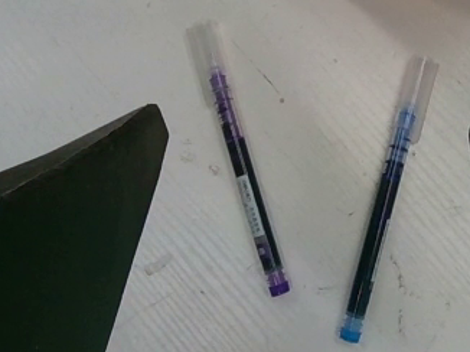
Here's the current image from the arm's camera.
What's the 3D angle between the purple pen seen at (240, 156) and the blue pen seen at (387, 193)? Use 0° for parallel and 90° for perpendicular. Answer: 36°
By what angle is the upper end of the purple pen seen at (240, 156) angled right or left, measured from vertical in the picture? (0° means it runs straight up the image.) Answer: left by 16°
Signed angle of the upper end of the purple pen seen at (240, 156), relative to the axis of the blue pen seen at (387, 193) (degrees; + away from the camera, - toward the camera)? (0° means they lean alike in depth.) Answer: 6
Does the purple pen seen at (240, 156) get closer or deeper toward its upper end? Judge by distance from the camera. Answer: deeper
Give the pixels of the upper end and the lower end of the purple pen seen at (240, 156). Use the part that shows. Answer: (202, 23) and (280, 295)
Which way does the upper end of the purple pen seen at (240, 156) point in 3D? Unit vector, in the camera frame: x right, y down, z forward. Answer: [-0.28, -0.95, 0.17]
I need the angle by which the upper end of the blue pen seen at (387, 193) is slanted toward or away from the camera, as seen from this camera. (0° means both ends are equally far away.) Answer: away by 7°
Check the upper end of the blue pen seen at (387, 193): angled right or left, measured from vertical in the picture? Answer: right
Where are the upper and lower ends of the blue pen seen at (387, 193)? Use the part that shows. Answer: (425, 57) and (346, 341)
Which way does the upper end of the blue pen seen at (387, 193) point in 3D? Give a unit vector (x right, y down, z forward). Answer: [0.33, -0.94, 0.06]
